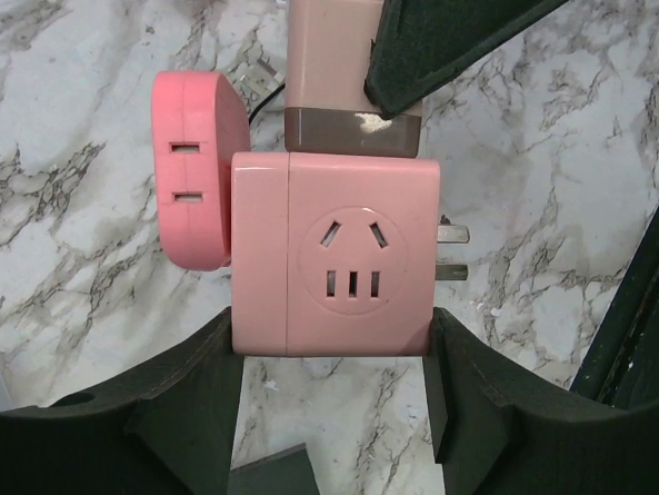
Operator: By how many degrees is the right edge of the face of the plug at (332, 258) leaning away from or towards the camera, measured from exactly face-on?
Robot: 3 degrees away from the camera.
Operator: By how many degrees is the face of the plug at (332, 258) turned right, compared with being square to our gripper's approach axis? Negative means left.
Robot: 9
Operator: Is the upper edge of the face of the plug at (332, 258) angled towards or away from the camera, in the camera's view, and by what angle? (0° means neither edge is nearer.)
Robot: 5 degrees towards the camera.
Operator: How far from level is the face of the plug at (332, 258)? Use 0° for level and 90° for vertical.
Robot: 20 degrees.
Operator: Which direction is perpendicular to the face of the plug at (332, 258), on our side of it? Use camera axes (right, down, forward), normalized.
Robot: [0.05, 0.05, -1.00]
